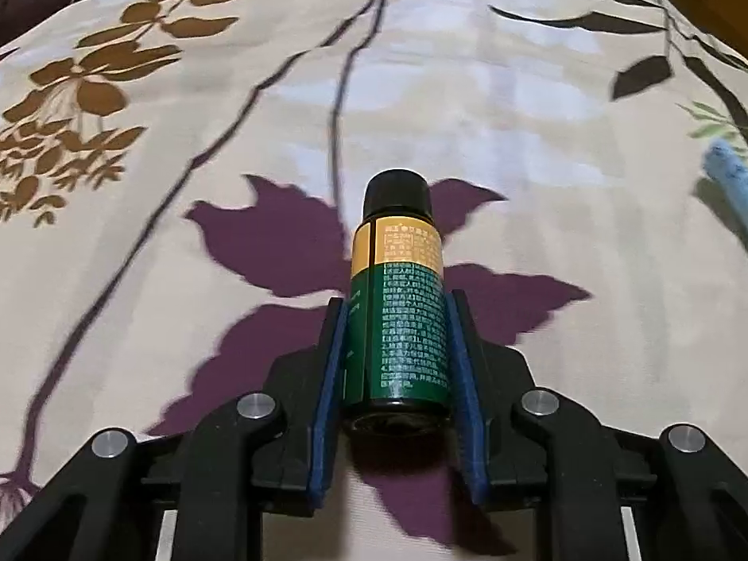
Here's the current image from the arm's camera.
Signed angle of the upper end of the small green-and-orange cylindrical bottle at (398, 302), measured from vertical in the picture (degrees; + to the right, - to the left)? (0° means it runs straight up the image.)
-1
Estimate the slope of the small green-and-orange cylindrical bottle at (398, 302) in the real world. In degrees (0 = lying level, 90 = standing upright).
3°
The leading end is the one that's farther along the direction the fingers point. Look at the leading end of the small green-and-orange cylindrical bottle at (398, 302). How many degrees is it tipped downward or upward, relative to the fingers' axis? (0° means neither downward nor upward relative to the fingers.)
upward by 30°
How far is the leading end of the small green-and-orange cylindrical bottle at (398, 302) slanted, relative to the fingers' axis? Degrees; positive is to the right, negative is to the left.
-1
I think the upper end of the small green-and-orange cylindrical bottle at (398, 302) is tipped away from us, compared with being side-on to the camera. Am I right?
yes
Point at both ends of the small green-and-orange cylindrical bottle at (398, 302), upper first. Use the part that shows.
(395, 169) and (400, 435)
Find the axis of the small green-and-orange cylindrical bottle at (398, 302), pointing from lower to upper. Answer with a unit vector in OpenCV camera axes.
(0.01, -0.83, 0.56)
